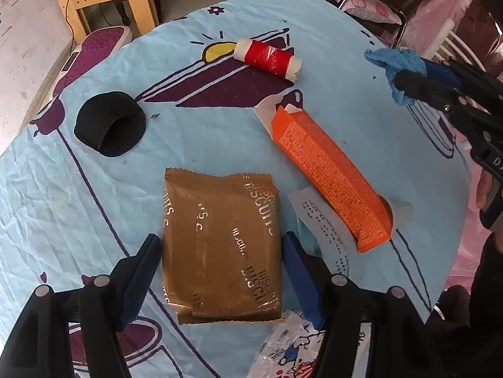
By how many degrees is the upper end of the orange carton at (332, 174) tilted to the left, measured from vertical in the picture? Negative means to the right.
40
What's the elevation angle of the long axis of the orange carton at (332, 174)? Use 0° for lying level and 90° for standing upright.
6°
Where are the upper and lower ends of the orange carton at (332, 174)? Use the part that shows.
(273, 111) and (383, 243)
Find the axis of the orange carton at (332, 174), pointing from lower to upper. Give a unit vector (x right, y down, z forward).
(-0.62, -0.76, 0.20)
